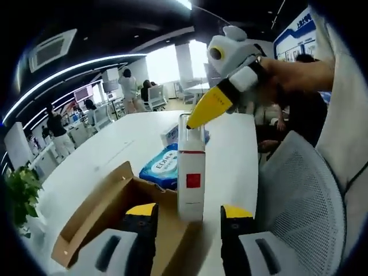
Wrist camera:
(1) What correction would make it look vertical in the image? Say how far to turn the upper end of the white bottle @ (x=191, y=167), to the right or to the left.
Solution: Turn it to the left by 2 degrees.
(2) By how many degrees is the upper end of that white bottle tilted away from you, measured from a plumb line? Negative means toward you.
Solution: 38
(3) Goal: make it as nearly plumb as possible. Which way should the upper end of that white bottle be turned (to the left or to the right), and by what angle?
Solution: Turn it to the left by 14 degrees.
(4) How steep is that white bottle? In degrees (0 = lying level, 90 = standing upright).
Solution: 51 degrees.
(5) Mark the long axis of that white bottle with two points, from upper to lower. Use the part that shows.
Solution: (x=193, y=113) and (x=189, y=221)
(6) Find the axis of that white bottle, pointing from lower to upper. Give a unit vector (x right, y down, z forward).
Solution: [0.04, -0.99, 0.15]
